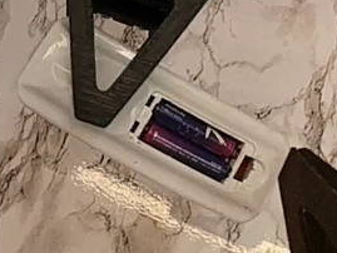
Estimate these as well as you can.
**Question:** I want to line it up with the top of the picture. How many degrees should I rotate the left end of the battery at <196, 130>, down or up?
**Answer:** turn it 28° down

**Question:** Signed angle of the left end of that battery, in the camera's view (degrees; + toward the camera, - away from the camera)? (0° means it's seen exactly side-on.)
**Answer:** 15

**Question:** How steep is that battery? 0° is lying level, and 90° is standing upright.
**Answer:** 32°

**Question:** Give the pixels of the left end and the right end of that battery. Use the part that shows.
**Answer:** <154, 107> and <238, 153>

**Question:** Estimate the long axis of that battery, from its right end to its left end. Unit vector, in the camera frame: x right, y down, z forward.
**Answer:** (-0.85, -0.49, -0.20)

